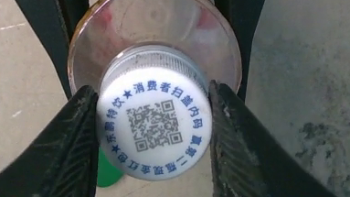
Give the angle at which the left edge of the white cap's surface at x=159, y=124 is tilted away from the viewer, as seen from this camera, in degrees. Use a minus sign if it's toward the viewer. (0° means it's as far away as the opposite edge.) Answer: -1
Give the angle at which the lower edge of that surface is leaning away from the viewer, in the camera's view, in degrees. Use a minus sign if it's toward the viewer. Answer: 32
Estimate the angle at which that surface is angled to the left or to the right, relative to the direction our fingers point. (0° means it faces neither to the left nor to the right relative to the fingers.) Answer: 0 degrees
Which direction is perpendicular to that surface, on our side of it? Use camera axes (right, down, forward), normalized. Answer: (0.05, 0.48, -0.88)
